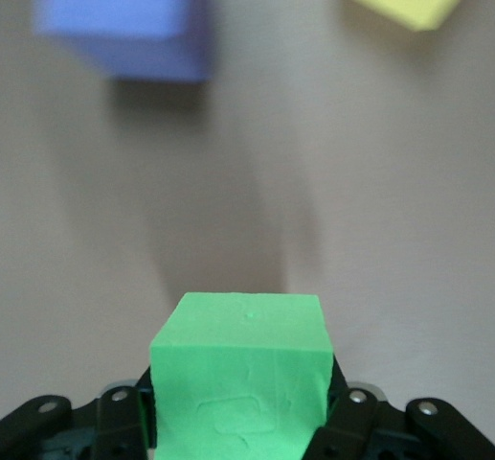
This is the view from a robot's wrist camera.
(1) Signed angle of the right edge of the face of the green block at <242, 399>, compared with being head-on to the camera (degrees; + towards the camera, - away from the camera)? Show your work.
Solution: Normal (right, down, forward): (-0.05, 0.12, -0.99)
Result: 4
